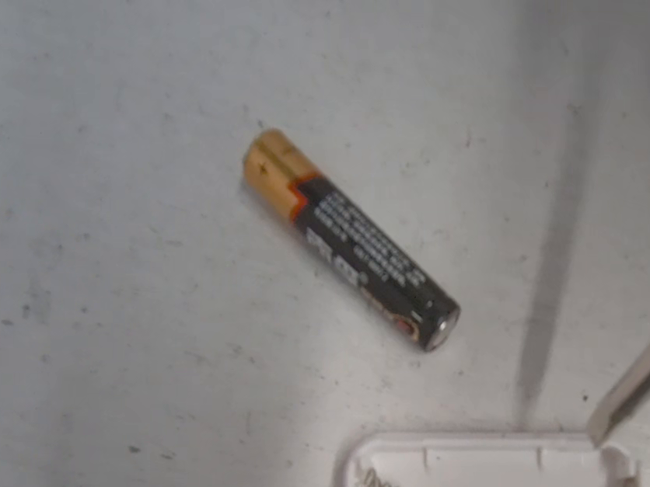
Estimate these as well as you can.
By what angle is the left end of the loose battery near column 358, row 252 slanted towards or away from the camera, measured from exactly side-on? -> 26 degrees away
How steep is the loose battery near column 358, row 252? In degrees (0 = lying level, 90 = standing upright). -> 2 degrees
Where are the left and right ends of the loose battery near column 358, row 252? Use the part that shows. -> column 250, row 144 and column 446, row 340
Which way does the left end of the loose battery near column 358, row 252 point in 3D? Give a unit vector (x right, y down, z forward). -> [-0.67, -0.58, 0.47]
